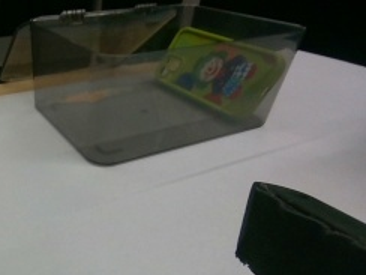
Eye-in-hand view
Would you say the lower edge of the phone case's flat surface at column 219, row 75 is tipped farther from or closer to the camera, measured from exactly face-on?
Farther
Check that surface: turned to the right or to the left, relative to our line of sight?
Right
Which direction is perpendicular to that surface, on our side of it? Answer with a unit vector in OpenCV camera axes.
x=0.66, y=0.45, z=-0.60
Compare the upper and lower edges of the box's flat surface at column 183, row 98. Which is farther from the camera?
The lower edge
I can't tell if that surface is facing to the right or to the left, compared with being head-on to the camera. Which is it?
Right
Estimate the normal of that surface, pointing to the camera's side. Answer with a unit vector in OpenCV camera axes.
x=0.66, y=0.45, z=-0.61
